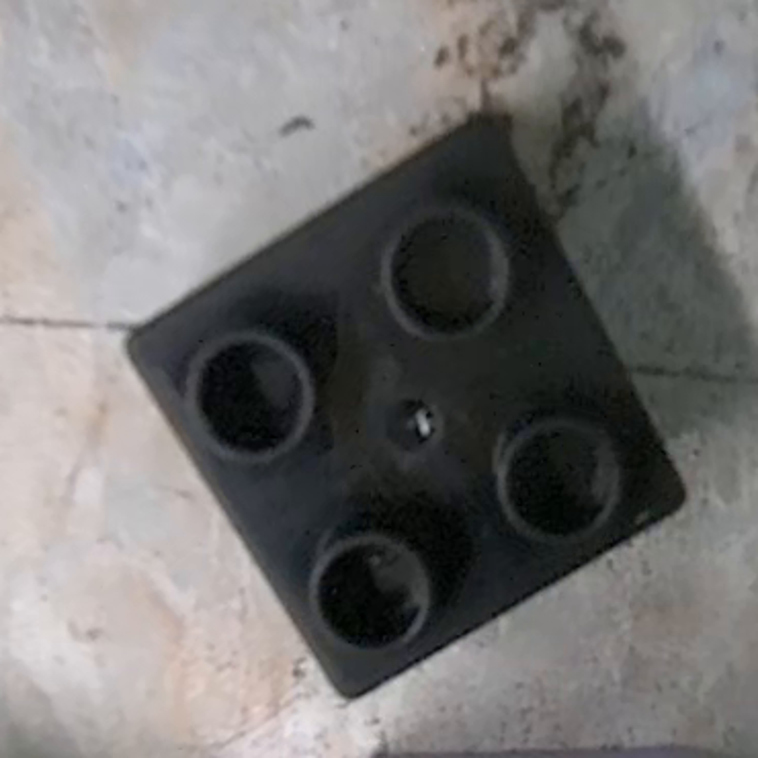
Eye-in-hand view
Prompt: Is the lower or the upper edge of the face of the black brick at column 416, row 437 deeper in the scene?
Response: The lower edge

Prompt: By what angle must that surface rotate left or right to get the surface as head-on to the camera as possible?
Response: Turn it 2 degrees right

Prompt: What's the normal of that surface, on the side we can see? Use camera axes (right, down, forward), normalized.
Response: (-0.06, 0.20, -0.98)

